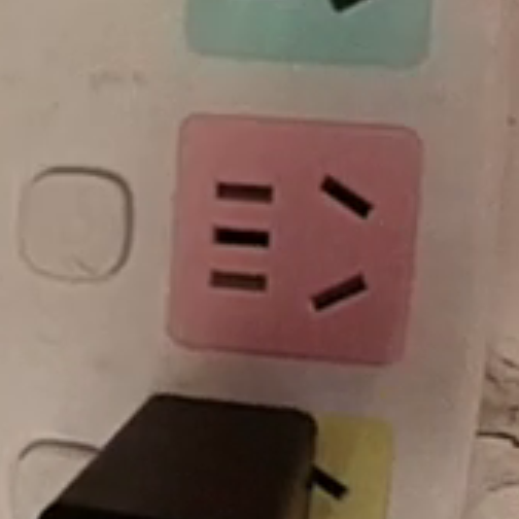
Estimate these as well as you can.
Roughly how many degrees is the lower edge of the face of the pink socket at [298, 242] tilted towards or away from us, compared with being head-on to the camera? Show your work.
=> Normal (right, down, forward): [-0.11, 0.17, -0.98]
Result: 9° away from us
